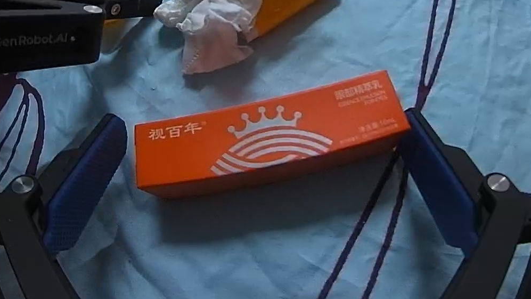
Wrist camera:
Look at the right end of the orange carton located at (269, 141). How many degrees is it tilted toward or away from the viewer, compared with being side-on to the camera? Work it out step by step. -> Ends: right (404, 102); left (132, 166)
Axis, left to right (right, down, forward): (0.97, -0.23, -0.04)
Result: toward by 2°
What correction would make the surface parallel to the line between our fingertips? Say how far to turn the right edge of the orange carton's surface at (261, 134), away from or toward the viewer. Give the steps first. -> Normal (right, down, forward): (-0.11, -0.28, -0.95)
Line between the fingertips: (1.00, 0.00, 0.03)
Result: turn it away from the viewer by 8°
